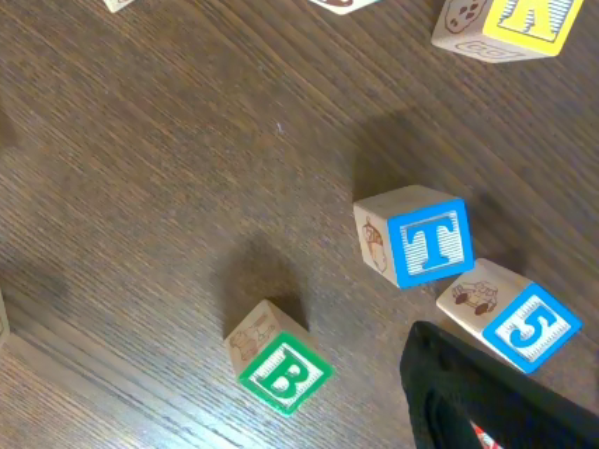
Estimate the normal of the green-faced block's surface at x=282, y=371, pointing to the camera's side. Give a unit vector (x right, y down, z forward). (0.29, 0.25, -0.92)
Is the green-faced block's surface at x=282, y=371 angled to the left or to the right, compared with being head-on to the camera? Right
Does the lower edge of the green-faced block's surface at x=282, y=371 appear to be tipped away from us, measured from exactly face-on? Yes
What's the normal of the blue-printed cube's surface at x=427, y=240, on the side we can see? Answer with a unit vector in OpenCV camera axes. (0.28, 0.26, -0.92)
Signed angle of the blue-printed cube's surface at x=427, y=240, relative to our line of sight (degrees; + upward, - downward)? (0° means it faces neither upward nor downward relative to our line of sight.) -19
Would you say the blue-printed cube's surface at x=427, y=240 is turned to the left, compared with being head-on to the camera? No
